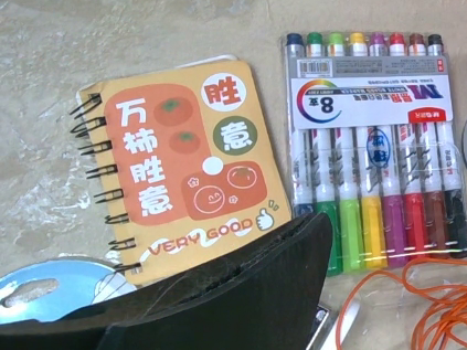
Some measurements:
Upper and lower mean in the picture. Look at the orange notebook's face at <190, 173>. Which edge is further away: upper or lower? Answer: The upper edge.
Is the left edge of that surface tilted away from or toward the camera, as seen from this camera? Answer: Away from the camera.
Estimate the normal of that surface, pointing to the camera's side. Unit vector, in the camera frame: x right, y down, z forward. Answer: (-0.12, -0.13, -0.98)
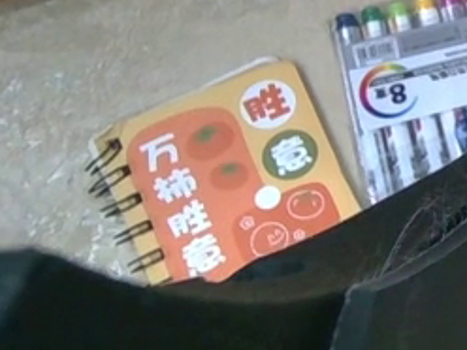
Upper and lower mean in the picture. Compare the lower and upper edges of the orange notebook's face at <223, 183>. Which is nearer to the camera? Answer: The lower edge.
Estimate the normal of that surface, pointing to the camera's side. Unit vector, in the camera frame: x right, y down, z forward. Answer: (-0.19, -0.17, -0.97)
